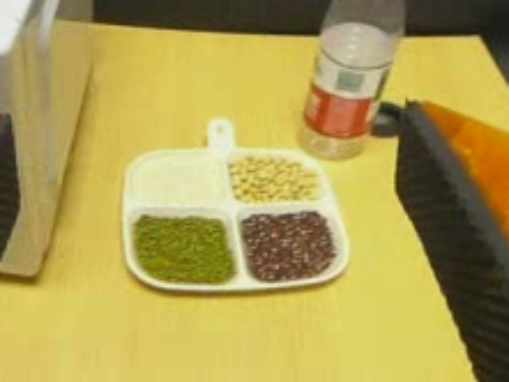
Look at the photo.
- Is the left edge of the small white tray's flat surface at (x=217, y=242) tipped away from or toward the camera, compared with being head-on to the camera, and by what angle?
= 5 degrees toward the camera
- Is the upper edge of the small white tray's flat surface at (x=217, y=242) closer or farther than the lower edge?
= farther
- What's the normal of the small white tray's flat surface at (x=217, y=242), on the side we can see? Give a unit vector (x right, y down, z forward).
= [0.11, -0.57, -0.81]
